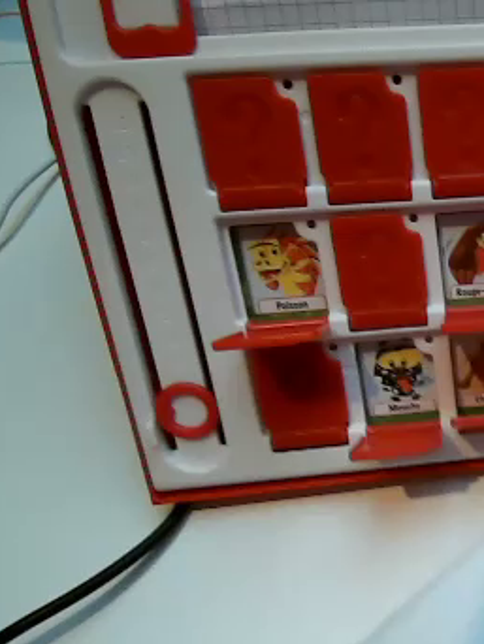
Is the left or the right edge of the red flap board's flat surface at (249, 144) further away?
the left edge
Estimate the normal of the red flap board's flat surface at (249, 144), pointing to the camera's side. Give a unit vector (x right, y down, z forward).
(-0.28, 0.19, -0.94)
